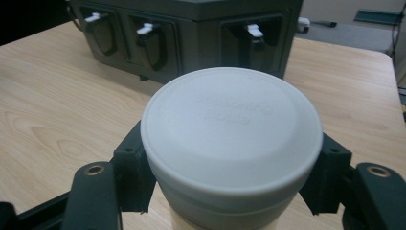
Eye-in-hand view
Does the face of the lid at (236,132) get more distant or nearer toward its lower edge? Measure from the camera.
nearer

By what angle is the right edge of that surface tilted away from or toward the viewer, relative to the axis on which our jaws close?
toward by 1 degree

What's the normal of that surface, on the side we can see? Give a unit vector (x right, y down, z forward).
[-0.01, -0.70, -0.71]

